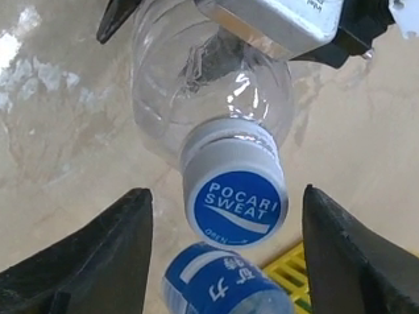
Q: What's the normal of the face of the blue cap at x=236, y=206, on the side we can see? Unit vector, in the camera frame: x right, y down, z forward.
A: [0.04, 0.41, -0.91]
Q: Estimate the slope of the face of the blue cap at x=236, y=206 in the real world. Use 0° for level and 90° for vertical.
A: 27°
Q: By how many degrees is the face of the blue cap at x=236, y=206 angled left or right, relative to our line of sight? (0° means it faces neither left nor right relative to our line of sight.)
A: Right by 6°
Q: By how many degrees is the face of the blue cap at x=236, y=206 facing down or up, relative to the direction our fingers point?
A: Up by 28°
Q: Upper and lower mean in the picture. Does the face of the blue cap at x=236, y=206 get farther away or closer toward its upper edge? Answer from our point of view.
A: Closer
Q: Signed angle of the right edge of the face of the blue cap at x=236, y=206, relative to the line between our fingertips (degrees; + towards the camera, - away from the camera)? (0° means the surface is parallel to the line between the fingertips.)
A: -4
